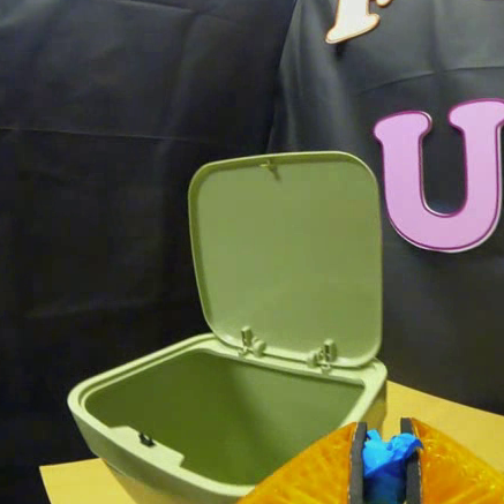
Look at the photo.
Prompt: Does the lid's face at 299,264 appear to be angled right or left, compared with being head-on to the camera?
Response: Left.

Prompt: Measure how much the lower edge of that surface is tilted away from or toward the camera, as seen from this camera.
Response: Away by 12 degrees.

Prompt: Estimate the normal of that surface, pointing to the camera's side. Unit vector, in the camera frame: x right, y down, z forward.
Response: [-0.60, 0.16, -0.78]

